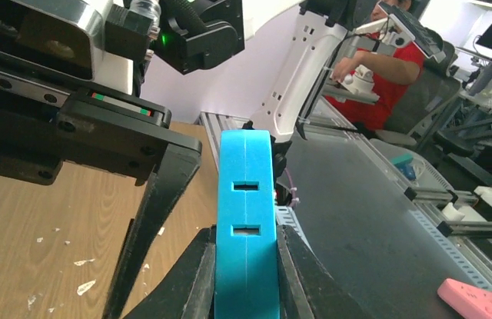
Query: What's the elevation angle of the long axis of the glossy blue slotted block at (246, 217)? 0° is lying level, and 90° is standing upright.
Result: 27 deg
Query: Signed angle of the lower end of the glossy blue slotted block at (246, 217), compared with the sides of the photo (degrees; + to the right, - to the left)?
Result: 0
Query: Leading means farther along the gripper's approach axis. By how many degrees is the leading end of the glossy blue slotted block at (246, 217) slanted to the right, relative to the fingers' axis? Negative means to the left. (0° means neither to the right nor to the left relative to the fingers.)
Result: 1
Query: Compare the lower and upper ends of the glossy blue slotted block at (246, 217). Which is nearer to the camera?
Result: The lower end
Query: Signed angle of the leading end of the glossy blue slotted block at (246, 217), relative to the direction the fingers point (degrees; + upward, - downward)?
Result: 33
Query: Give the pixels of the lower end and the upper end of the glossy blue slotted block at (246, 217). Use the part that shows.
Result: (246, 318) and (246, 130)
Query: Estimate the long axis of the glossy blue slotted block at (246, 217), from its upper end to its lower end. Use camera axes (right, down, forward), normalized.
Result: [0.00, 0.89, -0.45]
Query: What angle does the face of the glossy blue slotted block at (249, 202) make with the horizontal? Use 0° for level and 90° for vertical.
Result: 33 deg
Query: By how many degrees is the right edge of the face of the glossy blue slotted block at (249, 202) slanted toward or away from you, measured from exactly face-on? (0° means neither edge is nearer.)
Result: 1 deg away from me
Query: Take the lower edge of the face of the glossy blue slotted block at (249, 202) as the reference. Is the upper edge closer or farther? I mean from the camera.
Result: Farther
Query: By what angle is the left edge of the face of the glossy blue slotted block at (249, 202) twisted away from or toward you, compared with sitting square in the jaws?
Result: 1 deg toward me
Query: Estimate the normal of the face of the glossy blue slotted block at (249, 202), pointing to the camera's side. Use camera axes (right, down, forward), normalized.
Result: [0.01, -0.47, -0.88]
